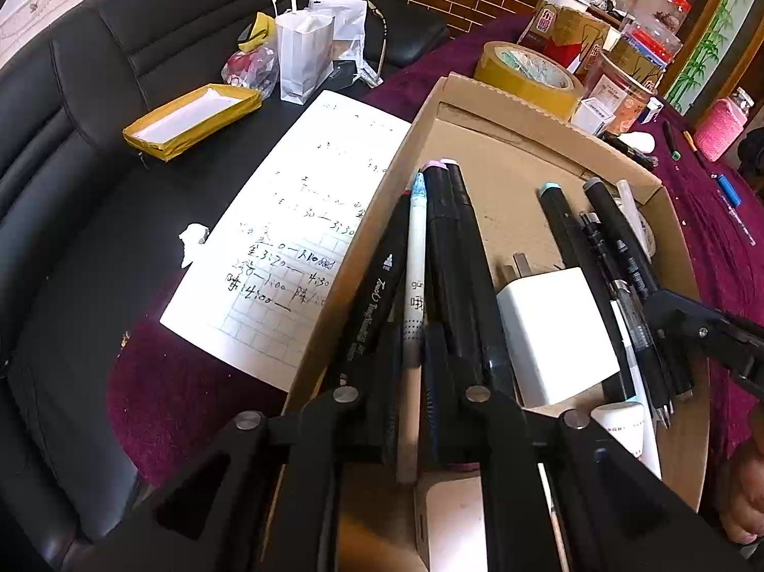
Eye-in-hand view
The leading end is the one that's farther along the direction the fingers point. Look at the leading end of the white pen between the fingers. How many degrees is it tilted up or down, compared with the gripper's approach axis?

up by 46°

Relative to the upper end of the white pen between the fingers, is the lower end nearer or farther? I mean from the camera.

nearer

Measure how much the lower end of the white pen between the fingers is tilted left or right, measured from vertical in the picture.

left by 2°

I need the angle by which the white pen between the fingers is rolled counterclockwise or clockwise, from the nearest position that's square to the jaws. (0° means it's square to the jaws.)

clockwise by 3°

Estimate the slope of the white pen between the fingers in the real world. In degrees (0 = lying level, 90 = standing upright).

1°

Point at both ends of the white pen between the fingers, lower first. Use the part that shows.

<407, 483> and <418, 172>

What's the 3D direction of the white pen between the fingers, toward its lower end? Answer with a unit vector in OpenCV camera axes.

[-0.08, 0.93, -0.36]

